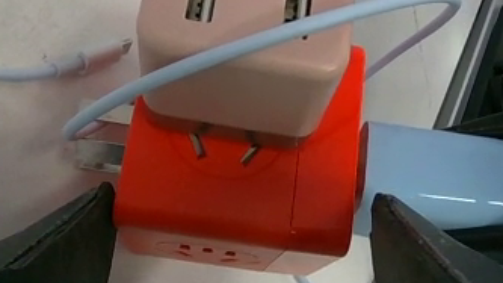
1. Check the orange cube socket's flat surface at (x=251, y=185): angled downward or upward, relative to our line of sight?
up
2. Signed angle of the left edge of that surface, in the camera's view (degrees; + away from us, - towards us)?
-6
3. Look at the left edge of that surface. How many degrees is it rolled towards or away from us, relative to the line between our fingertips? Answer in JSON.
{"direction": "towards", "degrees": 7}
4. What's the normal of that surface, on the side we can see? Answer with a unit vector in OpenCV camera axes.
[0.10, -0.26, -0.96]
